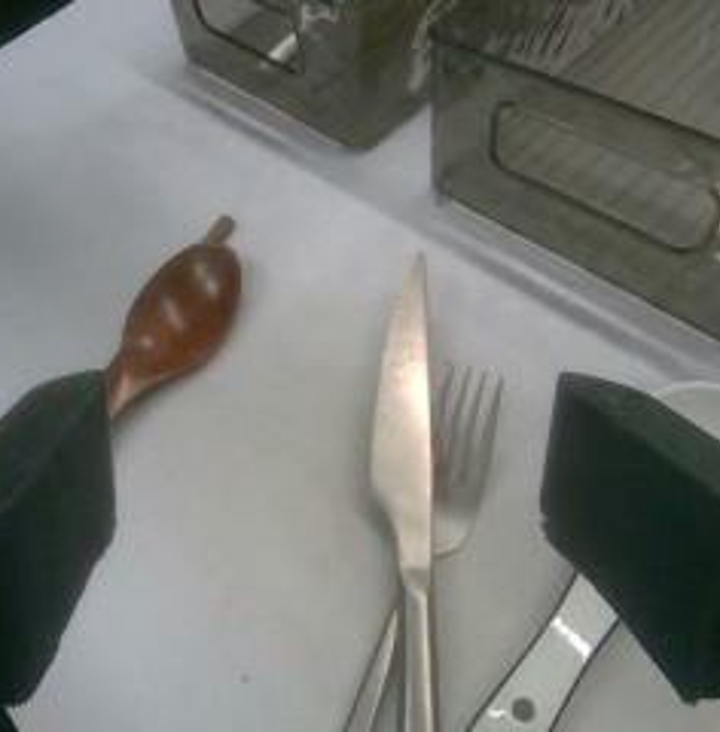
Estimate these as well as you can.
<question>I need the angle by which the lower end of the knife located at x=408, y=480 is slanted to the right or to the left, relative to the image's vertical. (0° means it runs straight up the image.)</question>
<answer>3° right.</answer>
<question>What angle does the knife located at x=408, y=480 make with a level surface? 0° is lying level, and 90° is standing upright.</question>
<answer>5°.</answer>
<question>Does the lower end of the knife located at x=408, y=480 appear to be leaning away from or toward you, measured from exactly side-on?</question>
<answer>Toward.</answer>
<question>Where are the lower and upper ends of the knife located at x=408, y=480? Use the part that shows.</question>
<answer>x=420, y=731 and x=397, y=256</answer>
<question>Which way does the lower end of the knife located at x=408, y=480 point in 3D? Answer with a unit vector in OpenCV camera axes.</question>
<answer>[0.02, 0.89, -0.45]</answer>
